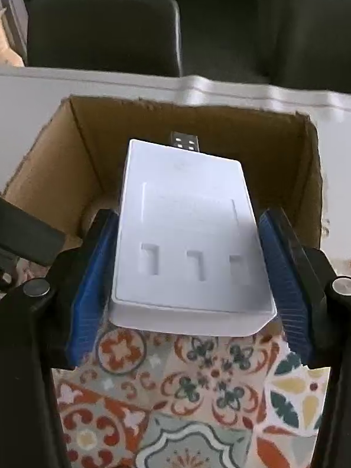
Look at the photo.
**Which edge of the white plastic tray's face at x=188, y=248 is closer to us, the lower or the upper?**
the lower edge

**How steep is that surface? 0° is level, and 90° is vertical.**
17°

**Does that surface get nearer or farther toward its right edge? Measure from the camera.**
farther

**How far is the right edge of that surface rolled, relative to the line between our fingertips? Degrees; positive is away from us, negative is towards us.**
13

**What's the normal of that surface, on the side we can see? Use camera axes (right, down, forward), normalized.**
x=0.20, y=-0.53, z=-0.82

